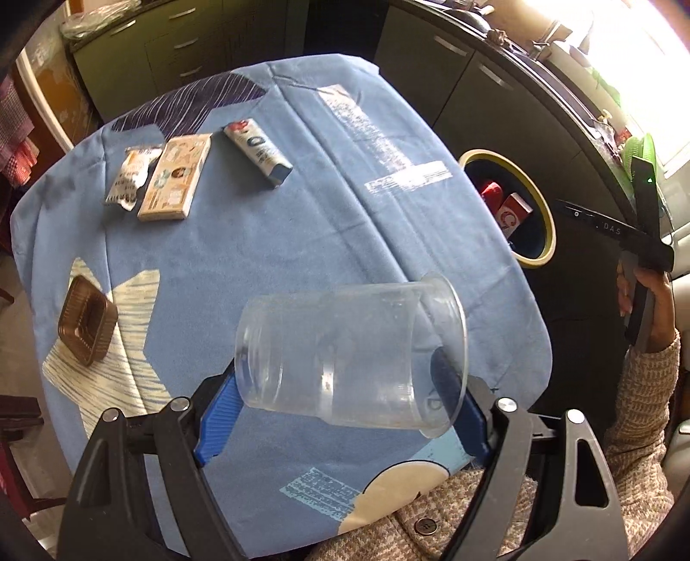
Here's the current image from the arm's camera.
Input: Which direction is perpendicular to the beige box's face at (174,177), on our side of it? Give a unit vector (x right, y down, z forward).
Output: x=0.16, y=-0.29, z=-0.94
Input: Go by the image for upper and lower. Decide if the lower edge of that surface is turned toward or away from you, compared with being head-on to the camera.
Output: toward
